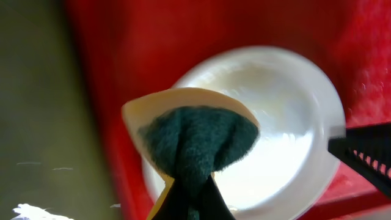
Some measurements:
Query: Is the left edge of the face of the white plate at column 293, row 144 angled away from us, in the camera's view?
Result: No
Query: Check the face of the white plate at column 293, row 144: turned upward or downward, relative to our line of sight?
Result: Downward
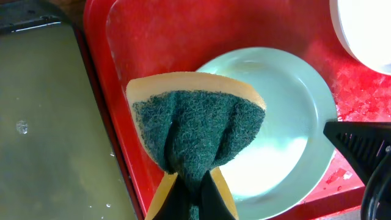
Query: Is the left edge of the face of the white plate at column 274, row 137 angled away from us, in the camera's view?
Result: No
